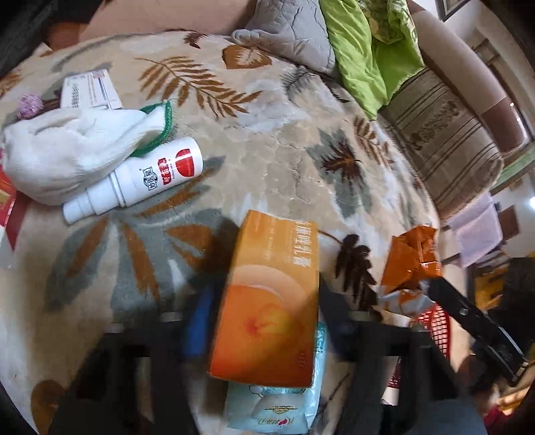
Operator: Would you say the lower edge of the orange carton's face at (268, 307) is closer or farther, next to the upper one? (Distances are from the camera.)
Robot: Closer.
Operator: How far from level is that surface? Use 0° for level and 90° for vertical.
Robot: 26°.
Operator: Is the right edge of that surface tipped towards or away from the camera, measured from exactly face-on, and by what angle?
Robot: 7° away from the camera.
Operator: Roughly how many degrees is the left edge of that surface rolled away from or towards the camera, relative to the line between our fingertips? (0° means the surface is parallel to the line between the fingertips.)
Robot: 6° towards the camera.
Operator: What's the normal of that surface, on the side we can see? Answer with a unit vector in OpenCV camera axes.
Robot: [0.11, -0.68, -0.73]
